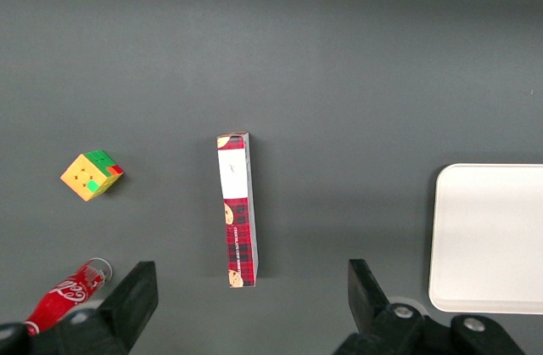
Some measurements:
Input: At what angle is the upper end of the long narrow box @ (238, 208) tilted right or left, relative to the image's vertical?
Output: Left by 5°
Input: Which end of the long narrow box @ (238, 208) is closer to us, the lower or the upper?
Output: Upper
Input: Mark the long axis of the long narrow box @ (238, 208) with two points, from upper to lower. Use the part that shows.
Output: (231, 133) and (245, 287)
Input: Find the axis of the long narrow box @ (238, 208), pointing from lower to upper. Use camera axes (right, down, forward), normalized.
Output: [-0.08, -0.98, -0.20]
